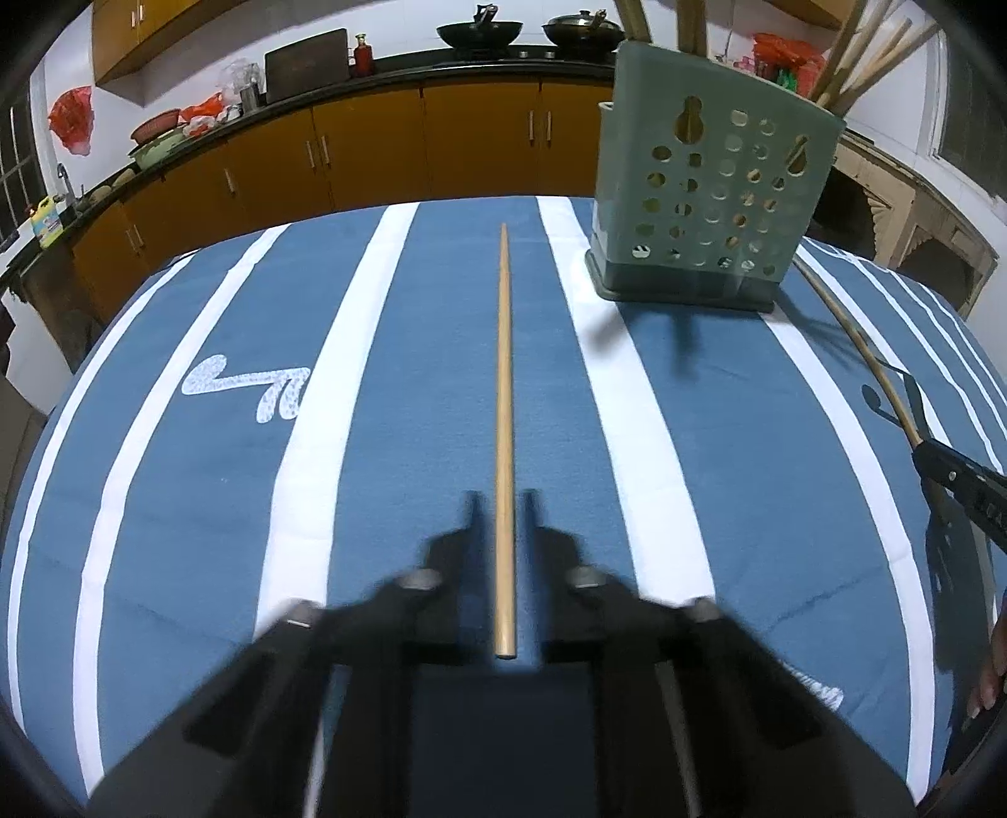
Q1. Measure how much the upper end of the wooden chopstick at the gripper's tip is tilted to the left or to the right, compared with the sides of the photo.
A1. 0°.

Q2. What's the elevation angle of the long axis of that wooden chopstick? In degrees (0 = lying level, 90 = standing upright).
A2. 1°.

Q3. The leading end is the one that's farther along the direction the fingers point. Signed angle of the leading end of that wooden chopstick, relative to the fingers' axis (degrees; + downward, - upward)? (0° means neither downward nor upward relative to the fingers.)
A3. -37

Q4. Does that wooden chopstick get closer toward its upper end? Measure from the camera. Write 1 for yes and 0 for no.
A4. 0

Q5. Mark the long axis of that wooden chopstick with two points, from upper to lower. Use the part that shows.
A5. (504, 223) and (504, 658)

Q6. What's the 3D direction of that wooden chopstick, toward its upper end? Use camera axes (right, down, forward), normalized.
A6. x=0.00, y=-0.79, z=0.61

